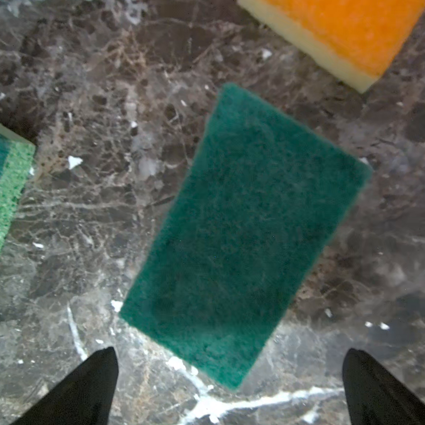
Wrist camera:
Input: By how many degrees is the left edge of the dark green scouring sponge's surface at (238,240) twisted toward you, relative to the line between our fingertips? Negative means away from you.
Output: -6
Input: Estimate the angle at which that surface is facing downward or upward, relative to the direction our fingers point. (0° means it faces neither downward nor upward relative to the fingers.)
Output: upward by 18°
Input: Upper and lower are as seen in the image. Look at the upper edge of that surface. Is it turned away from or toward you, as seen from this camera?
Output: toward me
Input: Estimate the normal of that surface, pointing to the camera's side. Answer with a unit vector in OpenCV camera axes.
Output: x=-0.16, y=0.13, z=-0.98
